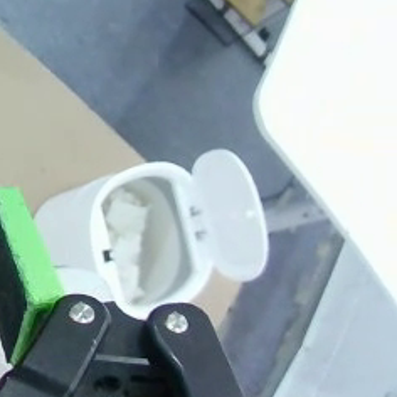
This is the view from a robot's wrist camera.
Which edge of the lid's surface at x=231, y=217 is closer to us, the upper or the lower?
The upper edge
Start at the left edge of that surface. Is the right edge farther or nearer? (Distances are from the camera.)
Nearer
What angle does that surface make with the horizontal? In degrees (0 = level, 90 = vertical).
74°
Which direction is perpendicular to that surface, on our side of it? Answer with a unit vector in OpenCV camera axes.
[-0.88, 0.25, -0.40]
